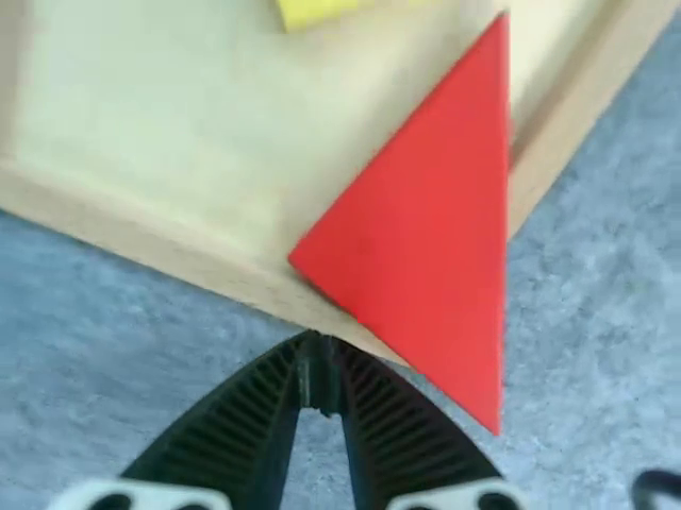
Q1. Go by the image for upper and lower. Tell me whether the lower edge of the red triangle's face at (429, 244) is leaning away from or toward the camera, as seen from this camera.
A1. Away

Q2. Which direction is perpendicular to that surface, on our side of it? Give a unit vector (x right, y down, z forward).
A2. [-0.24, 0.36, -0.90]

